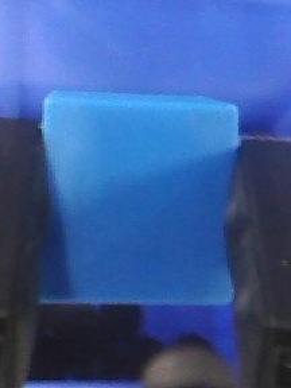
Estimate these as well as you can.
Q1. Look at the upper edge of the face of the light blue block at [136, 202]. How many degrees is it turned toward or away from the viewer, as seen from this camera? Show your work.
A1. Normal (right, down, forward): (0.11, 0.36, -0.93)
Result: 22 deg toward

